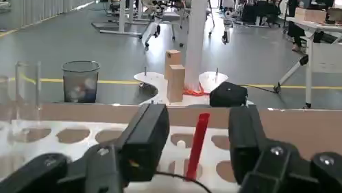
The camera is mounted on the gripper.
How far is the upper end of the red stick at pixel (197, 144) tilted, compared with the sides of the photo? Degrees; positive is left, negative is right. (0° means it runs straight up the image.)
-13
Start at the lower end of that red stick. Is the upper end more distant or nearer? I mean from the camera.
nearer
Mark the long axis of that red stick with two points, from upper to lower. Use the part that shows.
(205, 112) and (189, 178)
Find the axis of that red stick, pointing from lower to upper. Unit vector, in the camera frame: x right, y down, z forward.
x=0.13, y=-0.80, z=-0.58
